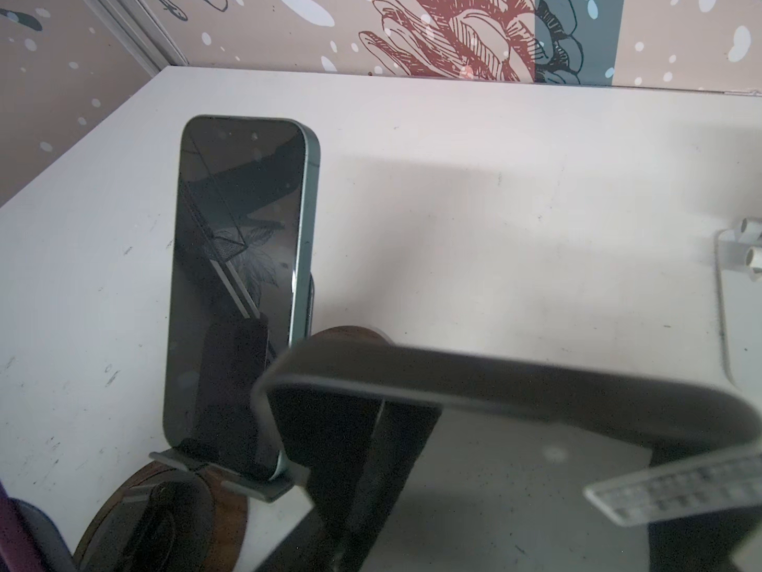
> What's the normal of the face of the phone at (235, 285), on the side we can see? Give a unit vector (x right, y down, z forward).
[-0.54, 0.04, -0.84]
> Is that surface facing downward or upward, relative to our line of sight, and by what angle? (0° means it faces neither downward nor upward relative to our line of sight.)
3 degrees down.
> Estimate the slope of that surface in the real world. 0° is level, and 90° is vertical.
34 degrees.
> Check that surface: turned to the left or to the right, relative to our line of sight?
Left.
